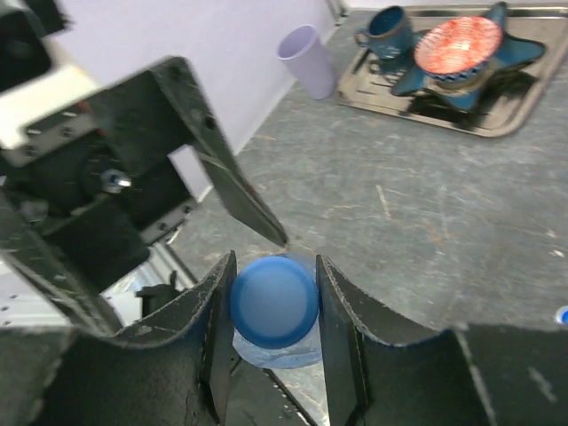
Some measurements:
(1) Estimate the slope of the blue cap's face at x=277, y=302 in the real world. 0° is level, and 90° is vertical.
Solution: 29 degrees
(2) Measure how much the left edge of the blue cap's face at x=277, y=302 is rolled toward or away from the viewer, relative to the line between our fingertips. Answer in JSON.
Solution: {"direction": "away", "degrees": 2}
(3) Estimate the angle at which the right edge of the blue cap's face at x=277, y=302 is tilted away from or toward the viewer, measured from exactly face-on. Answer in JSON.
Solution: {"direction": "toward", "degrees": 3}
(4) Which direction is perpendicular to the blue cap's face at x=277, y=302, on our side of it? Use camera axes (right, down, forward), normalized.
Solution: (-0.03, -0.36, -0.93)
